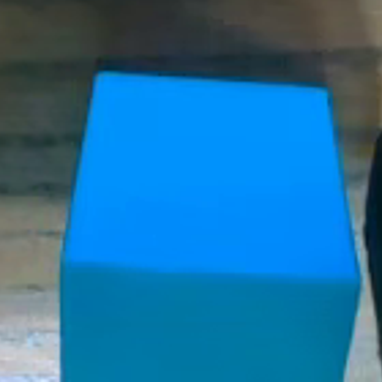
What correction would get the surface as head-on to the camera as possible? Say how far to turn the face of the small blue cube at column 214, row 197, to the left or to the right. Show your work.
Normal (right, down, forward): x=0.05, y=-0.71, z=-0.71
Result: turn it left by 5°

